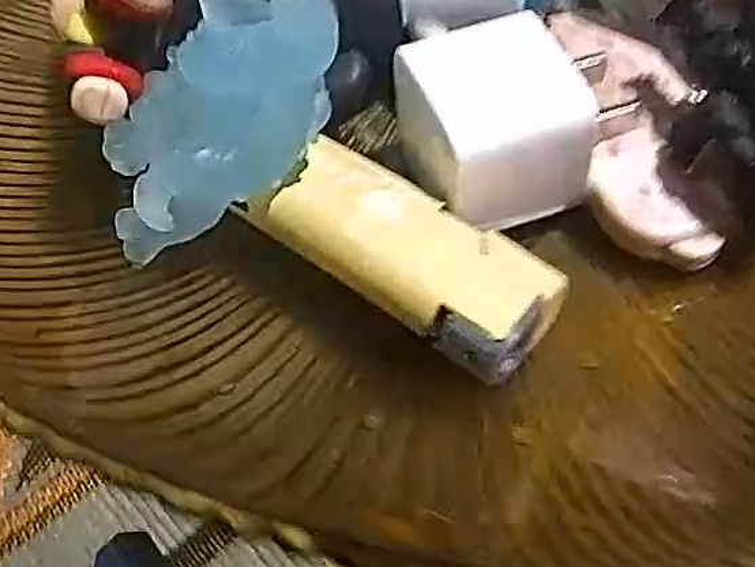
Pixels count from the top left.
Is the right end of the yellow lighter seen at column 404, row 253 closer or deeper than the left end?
closer

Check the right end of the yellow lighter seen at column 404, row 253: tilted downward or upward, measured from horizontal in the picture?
down

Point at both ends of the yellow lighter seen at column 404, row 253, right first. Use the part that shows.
column 538, row 352 and column 264, row 162

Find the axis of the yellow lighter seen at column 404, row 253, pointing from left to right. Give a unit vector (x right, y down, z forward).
[0.81, 0.54, -0.23]

